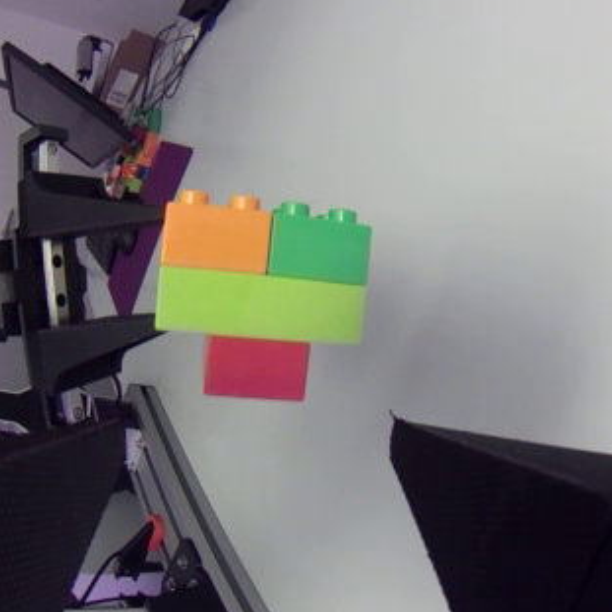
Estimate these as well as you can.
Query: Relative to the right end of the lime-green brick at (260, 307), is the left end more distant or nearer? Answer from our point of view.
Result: nearer
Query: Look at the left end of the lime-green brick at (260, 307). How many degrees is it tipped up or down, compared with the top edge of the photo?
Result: 5 deg up
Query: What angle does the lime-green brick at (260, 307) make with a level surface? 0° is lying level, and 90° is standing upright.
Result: 65 deg
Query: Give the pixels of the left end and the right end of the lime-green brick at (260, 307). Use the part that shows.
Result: (157, 298) and (362, 316)
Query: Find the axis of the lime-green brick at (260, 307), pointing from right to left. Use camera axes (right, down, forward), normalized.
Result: (-0.96, -0.08, -0.26)
